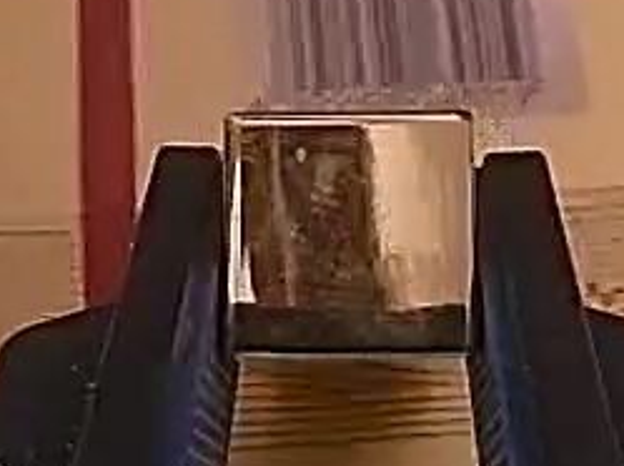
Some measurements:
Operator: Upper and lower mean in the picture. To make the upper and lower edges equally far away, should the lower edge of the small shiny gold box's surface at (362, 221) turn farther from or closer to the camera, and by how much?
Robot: turn it farther from the camera by 26 degrees
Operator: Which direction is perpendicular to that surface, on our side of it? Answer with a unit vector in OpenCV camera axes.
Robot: [-0.02, -0.43, -0.90]
